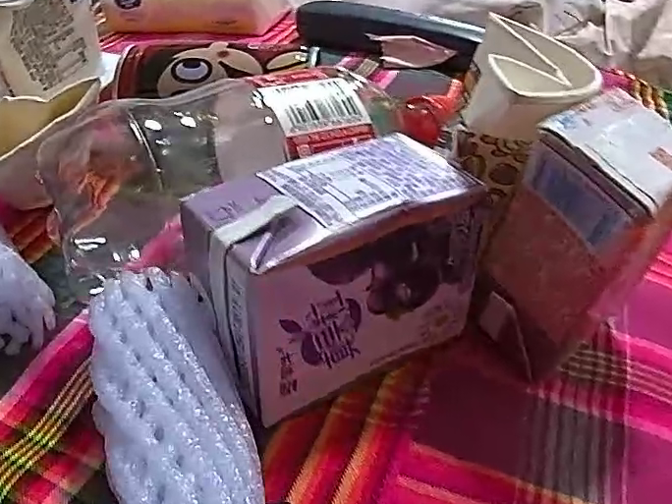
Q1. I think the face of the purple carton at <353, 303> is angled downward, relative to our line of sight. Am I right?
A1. yes

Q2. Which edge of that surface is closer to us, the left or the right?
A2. the left edge

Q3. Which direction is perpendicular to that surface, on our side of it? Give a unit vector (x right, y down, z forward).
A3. (0.56, 0.45, -0.70)

